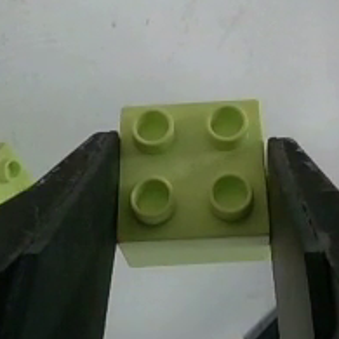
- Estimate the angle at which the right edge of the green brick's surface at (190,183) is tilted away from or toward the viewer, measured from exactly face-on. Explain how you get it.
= Normal (right, down, forward): x=-0.04, y=-0.40, z=-0.91
Result: toward by 1 deg
